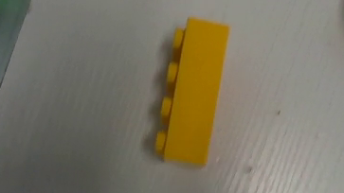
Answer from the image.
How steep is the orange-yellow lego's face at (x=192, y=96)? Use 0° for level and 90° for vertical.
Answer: 5°
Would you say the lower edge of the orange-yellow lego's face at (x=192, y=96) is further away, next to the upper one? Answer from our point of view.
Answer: No
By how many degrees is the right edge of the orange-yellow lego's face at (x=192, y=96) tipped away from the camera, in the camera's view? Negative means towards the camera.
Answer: 7
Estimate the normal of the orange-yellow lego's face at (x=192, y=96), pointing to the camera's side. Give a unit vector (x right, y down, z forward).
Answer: x=0.07, y=-0.20, z=-0.98
